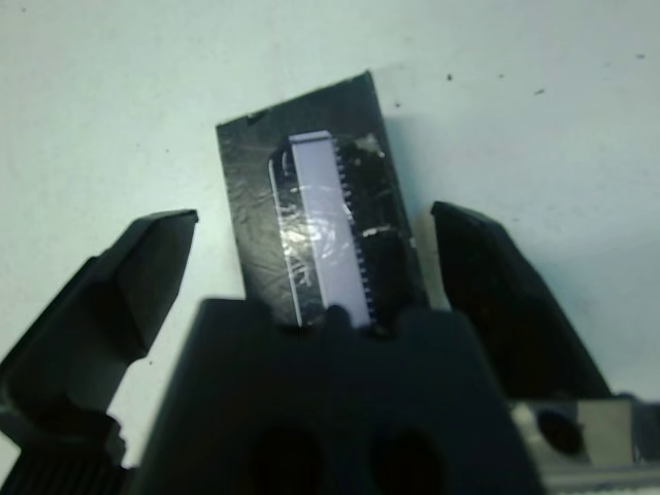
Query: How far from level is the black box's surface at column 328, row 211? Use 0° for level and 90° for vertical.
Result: 1°
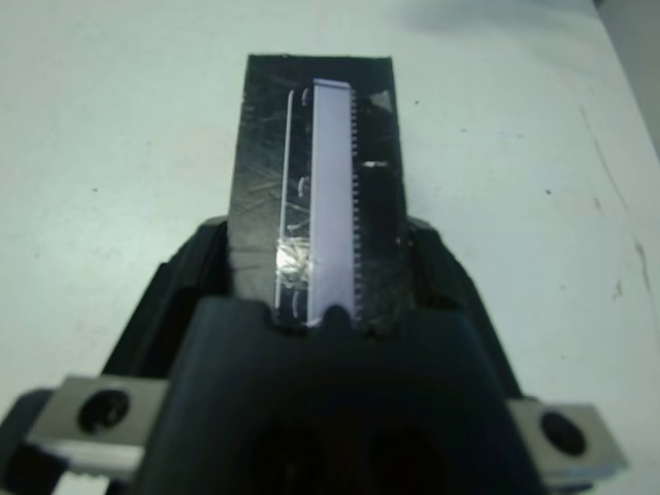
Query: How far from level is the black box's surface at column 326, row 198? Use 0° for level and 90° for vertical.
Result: 8°
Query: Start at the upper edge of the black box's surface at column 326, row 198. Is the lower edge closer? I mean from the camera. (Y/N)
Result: Y
